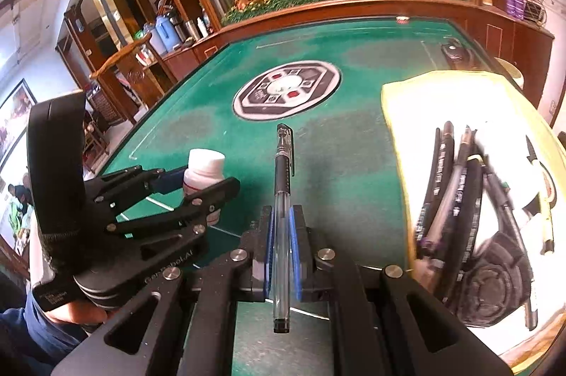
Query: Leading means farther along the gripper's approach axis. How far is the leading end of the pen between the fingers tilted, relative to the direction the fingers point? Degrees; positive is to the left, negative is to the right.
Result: -1
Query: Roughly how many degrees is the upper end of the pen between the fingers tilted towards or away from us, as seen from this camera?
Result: 40 degrees away
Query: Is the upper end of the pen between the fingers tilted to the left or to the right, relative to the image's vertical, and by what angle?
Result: 1 degree right
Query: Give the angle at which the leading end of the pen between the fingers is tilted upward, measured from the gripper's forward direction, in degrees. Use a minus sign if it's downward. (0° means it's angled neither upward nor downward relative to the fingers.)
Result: 25
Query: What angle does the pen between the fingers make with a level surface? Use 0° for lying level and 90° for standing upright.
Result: 6 degrees
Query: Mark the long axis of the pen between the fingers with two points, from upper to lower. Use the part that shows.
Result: column 284, row 123 and column 280, row 333
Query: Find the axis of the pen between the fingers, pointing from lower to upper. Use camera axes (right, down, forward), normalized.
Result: (0.02, -0.75, 0.66)
